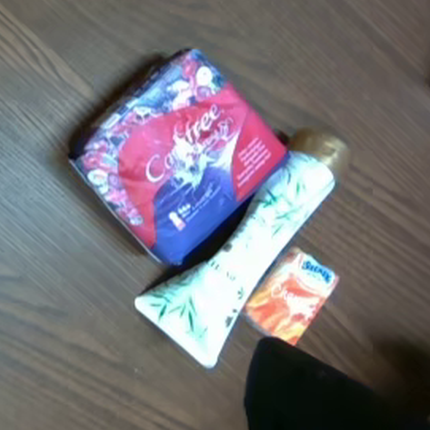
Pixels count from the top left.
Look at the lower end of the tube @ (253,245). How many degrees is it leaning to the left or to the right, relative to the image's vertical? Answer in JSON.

{"direction": "left", "degrees": 39}

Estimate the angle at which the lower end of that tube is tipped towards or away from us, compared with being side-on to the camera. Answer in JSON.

{"direction": "towards", "degrees": 18}

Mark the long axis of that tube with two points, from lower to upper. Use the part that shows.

(174,341) and (340,139)

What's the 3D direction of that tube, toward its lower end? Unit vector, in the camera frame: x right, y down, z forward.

[-0.58, 0.76, -0.29]

